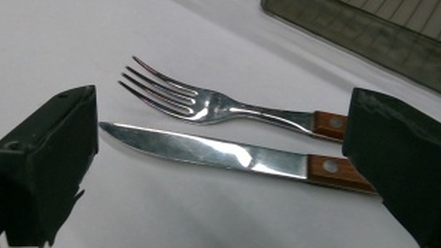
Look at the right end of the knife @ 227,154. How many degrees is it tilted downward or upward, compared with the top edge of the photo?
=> Down by 10 degrees.
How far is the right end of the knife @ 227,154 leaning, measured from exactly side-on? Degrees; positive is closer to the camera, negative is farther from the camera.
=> 4
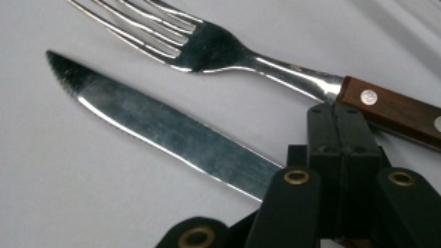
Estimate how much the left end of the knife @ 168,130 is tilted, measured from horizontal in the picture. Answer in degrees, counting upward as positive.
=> 28
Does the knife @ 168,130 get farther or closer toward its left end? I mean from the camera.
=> Farther.
